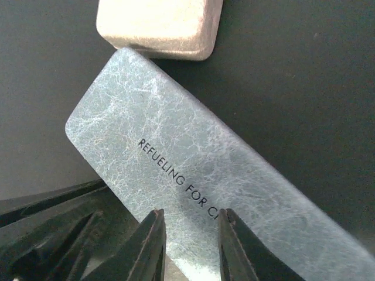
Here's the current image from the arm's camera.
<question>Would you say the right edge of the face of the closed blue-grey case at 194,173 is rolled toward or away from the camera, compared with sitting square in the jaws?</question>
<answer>toward</answer>
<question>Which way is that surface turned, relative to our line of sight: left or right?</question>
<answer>left</answer>
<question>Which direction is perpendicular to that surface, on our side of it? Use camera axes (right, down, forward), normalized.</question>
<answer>(-0.31, -0.05, -0.95)</answer>
